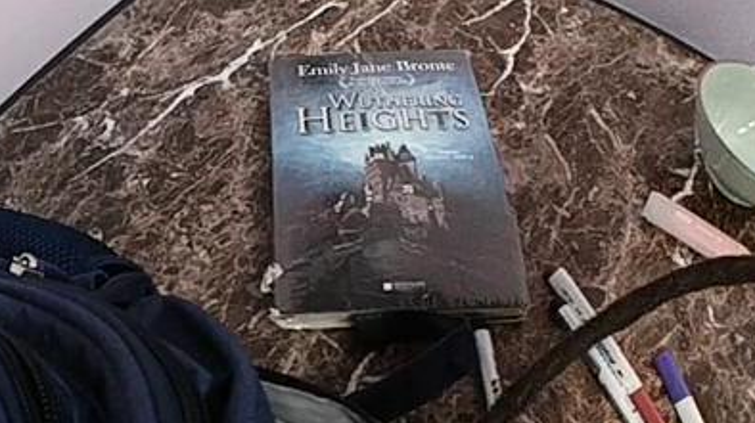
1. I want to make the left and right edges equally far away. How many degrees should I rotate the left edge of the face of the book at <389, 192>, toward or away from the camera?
Turn it 3 deg away from the camera.
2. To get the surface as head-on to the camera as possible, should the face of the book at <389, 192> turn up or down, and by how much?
Turn it 37 deg down.
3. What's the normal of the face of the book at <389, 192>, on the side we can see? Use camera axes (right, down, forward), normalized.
x=0.03, y=-0.58, z=-0.81
